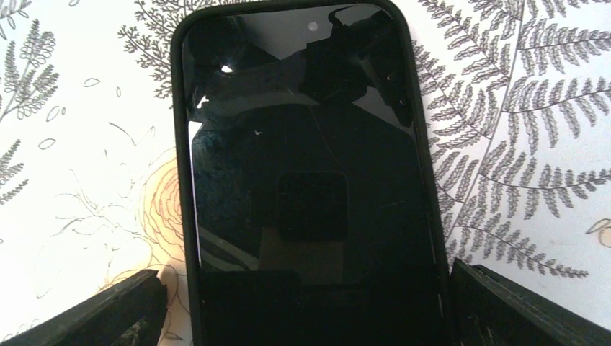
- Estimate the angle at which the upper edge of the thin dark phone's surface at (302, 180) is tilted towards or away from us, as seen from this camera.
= 5° away.
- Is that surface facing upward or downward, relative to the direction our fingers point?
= Up.
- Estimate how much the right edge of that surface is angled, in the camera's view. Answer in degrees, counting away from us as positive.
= 3
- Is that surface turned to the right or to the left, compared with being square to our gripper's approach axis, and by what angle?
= 6° right.
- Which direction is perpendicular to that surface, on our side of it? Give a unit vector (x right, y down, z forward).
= [0.05, -0.11, -0.99]
